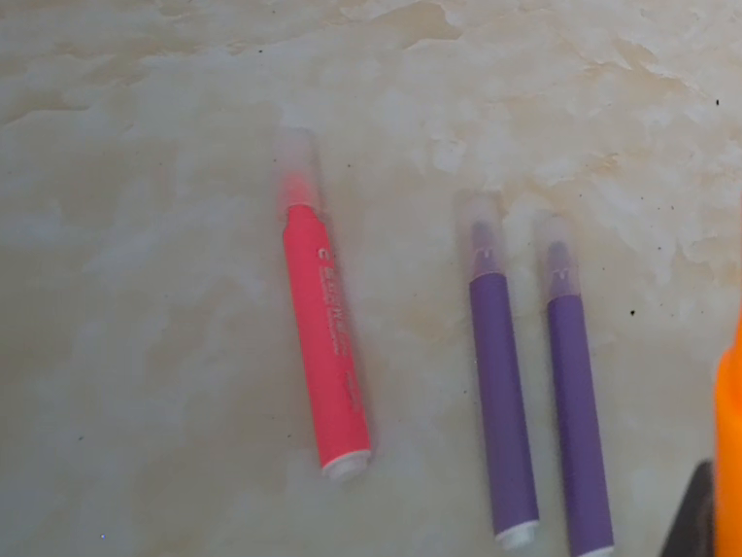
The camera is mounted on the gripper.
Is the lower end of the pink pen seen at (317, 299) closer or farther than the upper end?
Closer

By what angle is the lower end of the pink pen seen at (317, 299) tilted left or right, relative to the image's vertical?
10° right

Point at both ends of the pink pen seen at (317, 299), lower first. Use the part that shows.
(348, 476) and (289, 128)

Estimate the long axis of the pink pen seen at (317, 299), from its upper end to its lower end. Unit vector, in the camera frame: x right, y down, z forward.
x=0.21, y=0.85, z=-0.48

